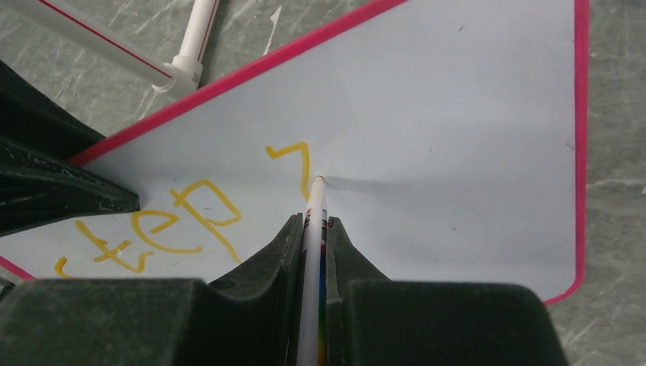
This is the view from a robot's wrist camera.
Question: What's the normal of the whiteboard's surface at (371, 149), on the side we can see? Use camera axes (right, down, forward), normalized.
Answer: [0.03, 0.52, -0.85]

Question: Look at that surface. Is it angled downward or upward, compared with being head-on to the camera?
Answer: Down

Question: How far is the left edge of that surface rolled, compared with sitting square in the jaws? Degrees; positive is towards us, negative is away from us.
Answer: 3

